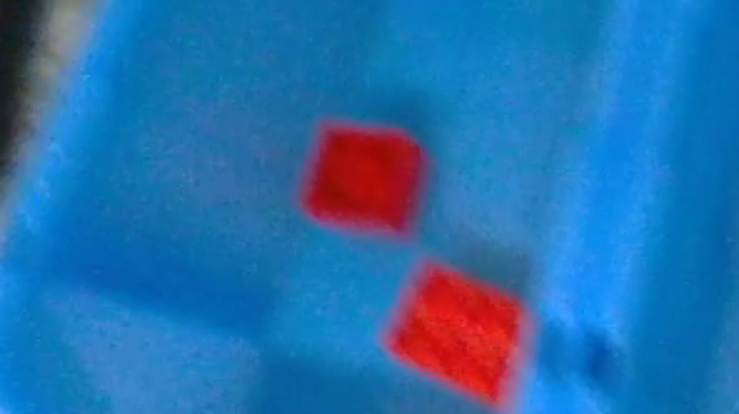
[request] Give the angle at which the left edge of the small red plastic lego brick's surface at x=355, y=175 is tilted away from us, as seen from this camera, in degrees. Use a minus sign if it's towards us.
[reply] 26
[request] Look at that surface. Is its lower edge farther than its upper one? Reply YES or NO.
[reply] NO
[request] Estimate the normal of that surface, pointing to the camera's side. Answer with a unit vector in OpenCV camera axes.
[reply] [-0.42, -0.22, -0.88]
